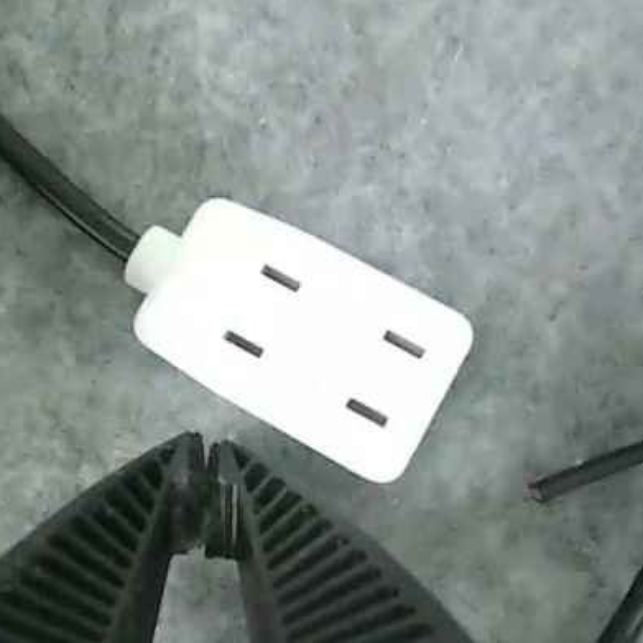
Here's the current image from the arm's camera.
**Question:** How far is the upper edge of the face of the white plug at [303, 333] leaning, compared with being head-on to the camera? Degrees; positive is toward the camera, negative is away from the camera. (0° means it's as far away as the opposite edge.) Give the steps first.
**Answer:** Normal (right, down, forward): (0.05, -0.04, -1.00)
Result: -2

